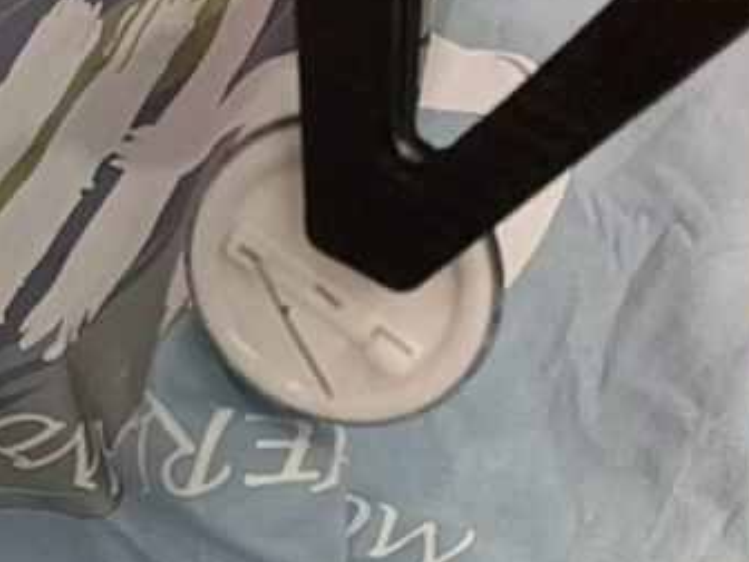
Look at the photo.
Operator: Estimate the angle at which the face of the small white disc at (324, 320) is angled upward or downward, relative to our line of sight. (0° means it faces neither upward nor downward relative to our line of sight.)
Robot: 15 degrees downward.
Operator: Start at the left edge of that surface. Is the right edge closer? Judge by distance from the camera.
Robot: Yep.
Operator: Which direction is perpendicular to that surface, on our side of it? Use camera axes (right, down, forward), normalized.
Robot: (-0.18, 0.20, -0.96)
